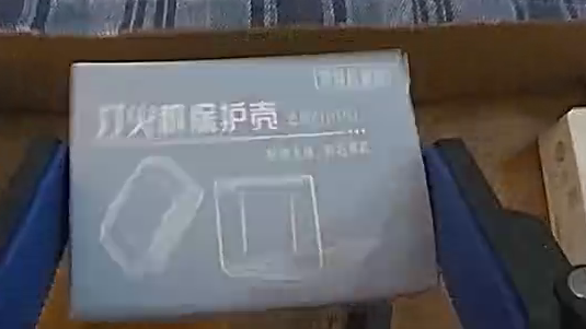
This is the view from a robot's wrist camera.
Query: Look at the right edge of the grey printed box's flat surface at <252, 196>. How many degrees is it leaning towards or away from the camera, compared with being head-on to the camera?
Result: 5° away.
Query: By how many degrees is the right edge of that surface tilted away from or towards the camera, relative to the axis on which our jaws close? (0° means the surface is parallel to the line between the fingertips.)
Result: 3° away.
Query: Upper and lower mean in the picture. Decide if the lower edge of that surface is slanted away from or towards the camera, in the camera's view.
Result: Towards.
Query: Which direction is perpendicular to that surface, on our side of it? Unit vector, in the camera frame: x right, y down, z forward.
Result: x=0.13, y=-0.27, z=-0.95
